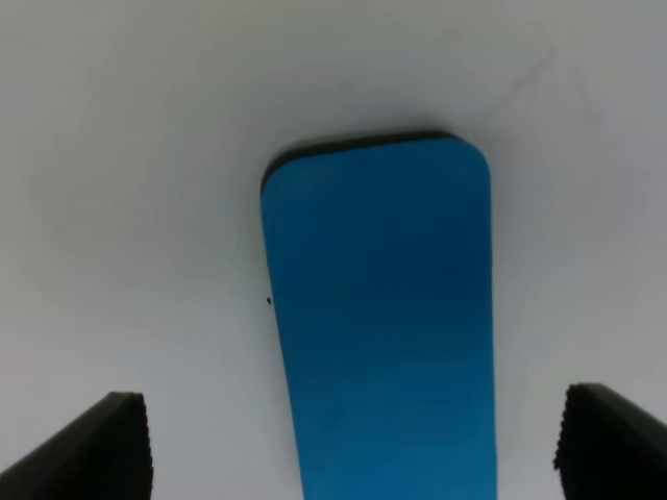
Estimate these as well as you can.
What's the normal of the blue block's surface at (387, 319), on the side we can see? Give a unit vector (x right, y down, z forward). x=0.10, y=0.36, z=-0.93
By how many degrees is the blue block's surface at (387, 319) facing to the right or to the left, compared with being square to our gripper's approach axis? To the right by 6 degrees
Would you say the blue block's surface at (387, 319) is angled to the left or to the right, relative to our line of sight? To the right
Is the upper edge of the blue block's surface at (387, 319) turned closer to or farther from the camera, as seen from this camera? Closer to the camera
